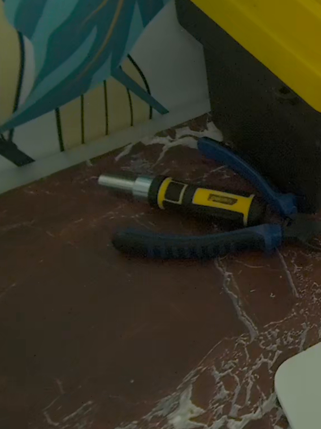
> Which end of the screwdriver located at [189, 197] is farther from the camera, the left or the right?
Left
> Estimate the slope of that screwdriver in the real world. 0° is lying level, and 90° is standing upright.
5°
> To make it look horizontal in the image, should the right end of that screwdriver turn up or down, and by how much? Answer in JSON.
{"turn": "up", "degrees": 13}
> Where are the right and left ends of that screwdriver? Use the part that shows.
[263, 214] and [99, 177]
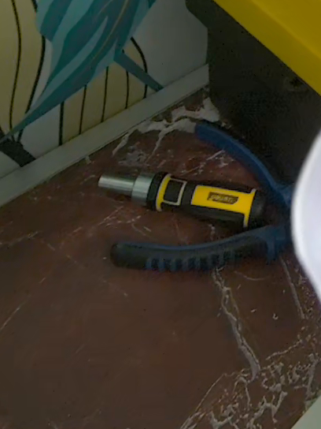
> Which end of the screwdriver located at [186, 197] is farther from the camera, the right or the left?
Left
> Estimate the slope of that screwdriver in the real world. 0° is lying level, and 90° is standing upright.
4°
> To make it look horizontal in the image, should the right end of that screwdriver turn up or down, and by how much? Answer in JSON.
{"turn": "up", "degrees": 12}
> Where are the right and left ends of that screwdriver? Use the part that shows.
[266, 214] and [99, 178]
